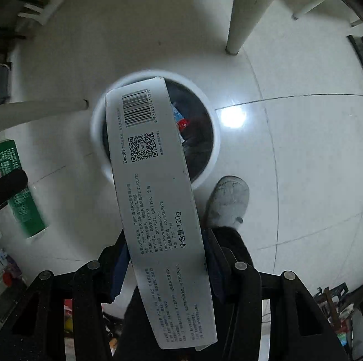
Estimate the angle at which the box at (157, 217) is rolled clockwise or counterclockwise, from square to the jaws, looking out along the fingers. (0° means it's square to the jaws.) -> Counterclockwise by 13°.
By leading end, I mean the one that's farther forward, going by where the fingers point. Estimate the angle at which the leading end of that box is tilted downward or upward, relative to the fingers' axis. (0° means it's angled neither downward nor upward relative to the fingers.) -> Upward by 70°.
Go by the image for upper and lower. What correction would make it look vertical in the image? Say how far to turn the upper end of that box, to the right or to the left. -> Turn it to the right by 12°.
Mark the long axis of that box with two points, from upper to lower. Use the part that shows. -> (132, 81) and (189, 349)
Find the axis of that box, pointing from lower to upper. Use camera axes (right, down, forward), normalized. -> [-0.21, -0.97, 0.12]
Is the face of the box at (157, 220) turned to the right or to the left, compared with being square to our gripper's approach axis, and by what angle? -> To the left by 5°.
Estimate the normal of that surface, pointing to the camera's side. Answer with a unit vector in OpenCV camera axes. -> [-0.01, -0.12, -0.99]
